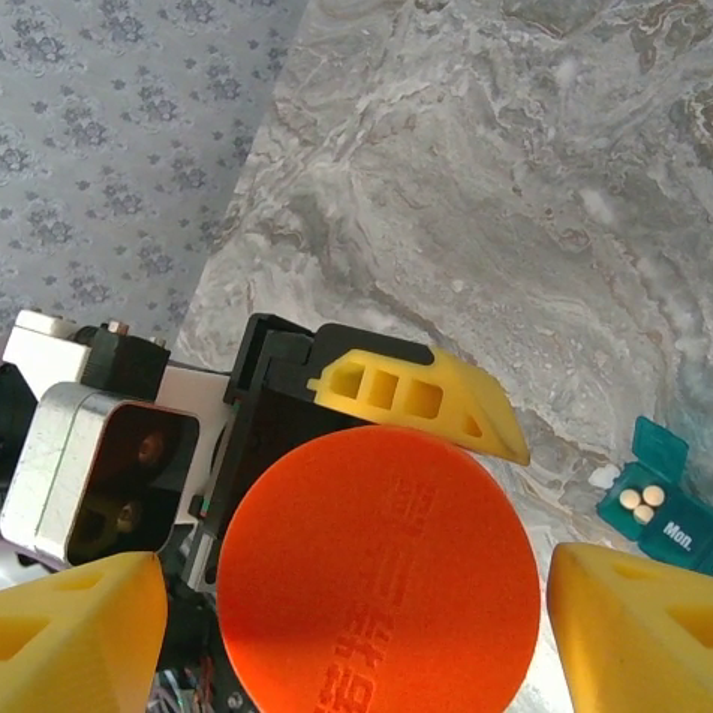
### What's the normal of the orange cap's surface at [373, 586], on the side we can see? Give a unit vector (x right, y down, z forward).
(-0.13, -0.15, -0.98)

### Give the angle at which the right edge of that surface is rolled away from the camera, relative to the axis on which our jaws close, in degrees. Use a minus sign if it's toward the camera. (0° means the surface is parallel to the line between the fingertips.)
-7

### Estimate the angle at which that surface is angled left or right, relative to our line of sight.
left by 6°

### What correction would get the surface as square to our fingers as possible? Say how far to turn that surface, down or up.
turn it down by 34°

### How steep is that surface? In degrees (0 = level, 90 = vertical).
35°

